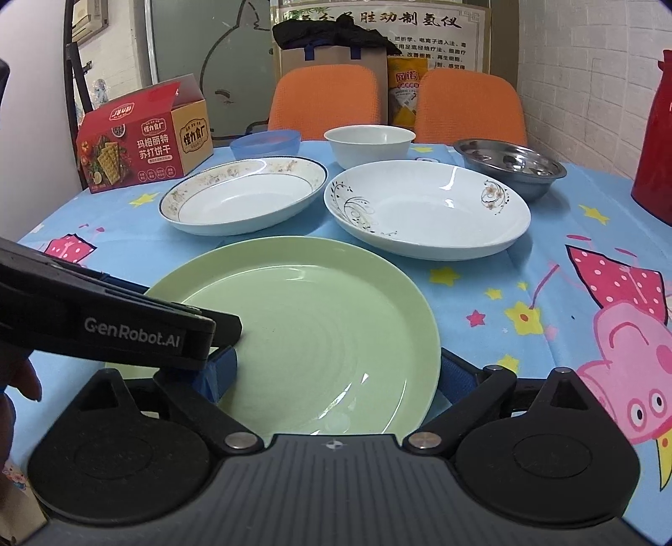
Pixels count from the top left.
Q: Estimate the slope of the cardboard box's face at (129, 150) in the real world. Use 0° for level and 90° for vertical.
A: 88 deg
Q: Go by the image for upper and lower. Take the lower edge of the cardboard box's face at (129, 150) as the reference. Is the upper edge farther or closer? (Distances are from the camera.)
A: closer
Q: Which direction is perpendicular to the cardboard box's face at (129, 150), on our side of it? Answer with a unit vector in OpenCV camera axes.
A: [-0.05, 0.59, -0.80]
